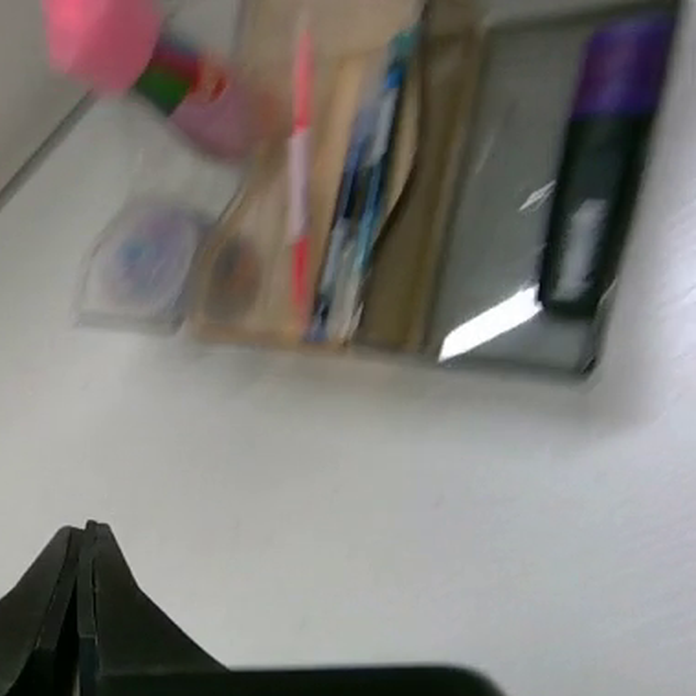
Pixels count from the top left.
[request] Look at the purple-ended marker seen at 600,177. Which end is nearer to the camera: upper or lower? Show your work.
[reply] Ends: upper 641,10; lower 566,320
Axis, lower to upper (right, down, forward): x=0.18, y=-0.98, z=0.09
Result: lower
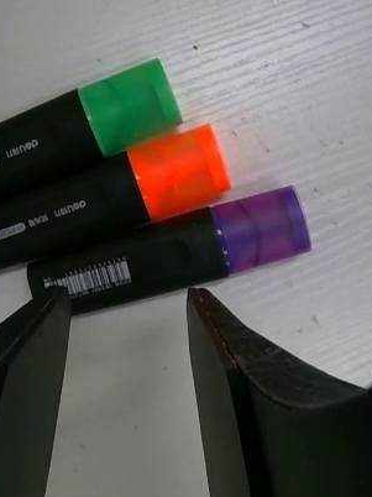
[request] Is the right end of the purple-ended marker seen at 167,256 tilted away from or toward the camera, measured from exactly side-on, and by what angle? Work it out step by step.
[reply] Ends: right 304,214; left 32,298
Axis, left to right (right, down, forward): x=0.96, y=-0.29, z=-0.01
Result: 3 deg toward
